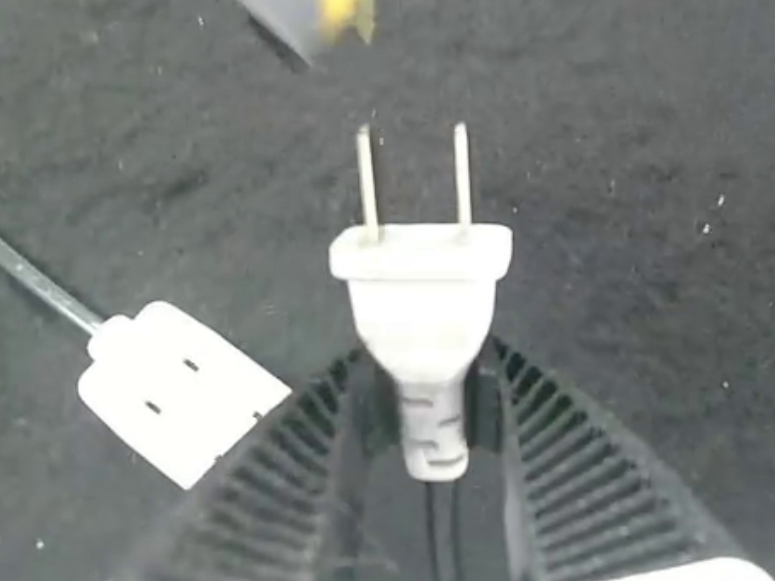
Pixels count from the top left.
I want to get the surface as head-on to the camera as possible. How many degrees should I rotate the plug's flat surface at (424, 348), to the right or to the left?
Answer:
Turn it right by 6°.
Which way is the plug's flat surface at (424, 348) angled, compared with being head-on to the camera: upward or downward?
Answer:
Down.
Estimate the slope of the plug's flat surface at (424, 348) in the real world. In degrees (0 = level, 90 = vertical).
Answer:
42°.
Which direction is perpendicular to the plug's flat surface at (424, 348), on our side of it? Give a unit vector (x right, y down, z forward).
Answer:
x=-0.14, y=0.37, z=-0.92
